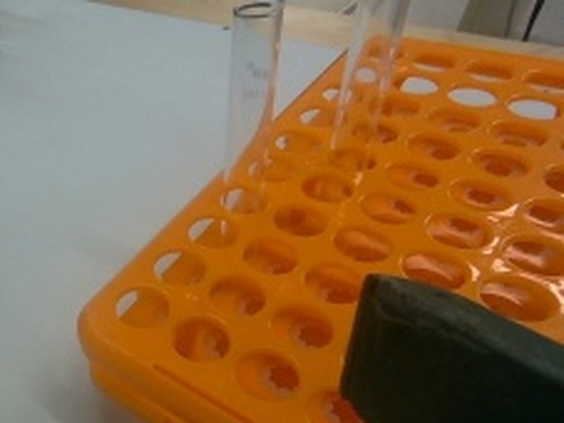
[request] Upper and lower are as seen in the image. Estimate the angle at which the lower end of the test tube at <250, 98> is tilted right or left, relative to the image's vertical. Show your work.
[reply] Ends: lower <243, 185>; upper <259, 2>
Result: left by 5°
